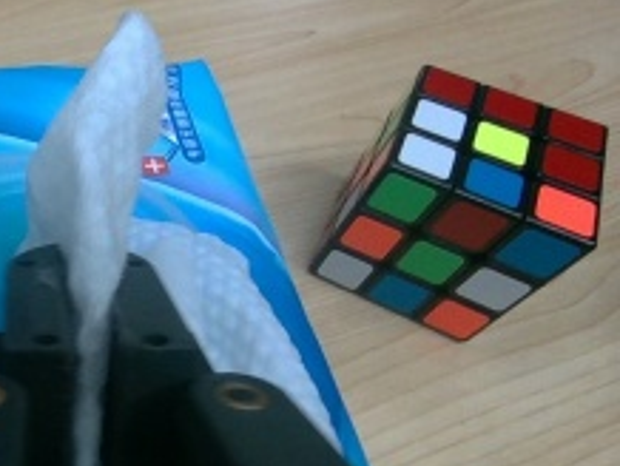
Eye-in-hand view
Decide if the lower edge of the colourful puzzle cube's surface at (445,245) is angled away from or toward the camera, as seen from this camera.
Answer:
away from the camera
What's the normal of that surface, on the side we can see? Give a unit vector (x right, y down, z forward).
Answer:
[-0.24, 0.64, -0.73]
